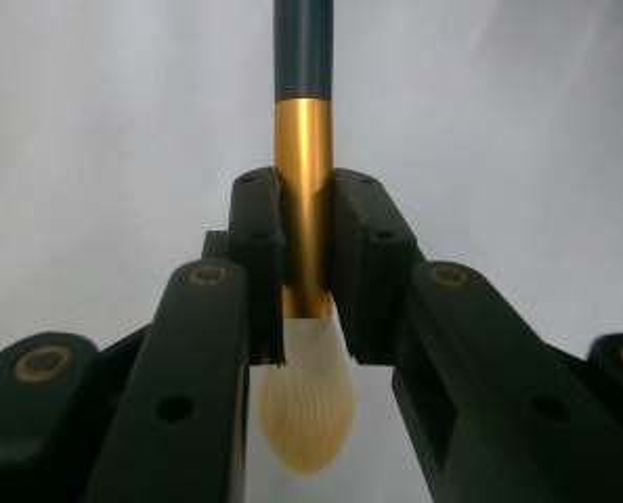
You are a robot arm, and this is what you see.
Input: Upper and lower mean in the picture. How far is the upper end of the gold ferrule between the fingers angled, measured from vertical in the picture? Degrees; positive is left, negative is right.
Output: 0
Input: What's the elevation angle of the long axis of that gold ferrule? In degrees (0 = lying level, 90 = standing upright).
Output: 5°
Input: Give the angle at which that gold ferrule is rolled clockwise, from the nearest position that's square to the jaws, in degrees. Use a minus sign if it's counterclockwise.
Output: 0
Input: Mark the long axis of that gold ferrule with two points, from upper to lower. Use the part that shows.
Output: 307,99 and 307,317
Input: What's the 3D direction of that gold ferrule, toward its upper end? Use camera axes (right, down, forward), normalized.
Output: (0.00, -1.00, -0.06)
